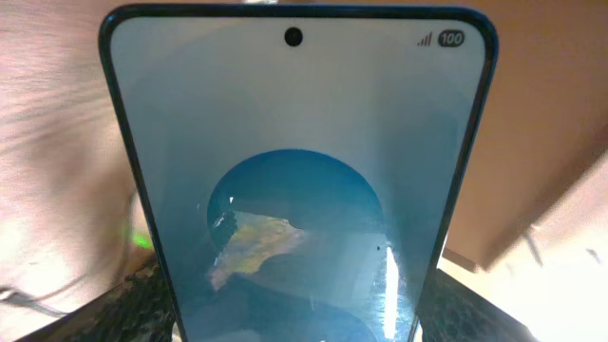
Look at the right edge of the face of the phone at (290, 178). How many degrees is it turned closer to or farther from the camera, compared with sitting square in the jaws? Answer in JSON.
{"direction": "closer", "degrees": 1}
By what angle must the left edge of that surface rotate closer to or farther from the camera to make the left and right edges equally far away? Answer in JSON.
{"turn": "closer", "degrees": 4}
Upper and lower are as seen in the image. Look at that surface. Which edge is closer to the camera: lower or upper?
the upper edge
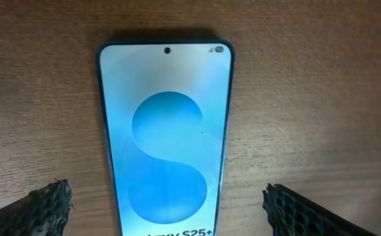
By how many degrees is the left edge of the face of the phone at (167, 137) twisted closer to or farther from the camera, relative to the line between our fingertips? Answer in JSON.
{"direction": "closer", "degrees": 7}
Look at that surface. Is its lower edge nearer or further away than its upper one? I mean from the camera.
further away
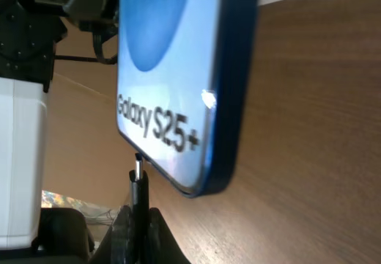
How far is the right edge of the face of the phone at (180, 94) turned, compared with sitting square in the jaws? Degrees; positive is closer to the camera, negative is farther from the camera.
69
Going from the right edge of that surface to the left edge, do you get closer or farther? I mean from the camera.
farther
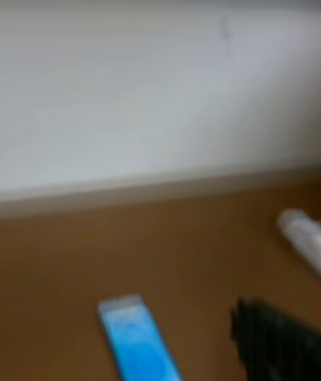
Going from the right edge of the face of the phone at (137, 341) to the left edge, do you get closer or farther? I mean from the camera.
closer
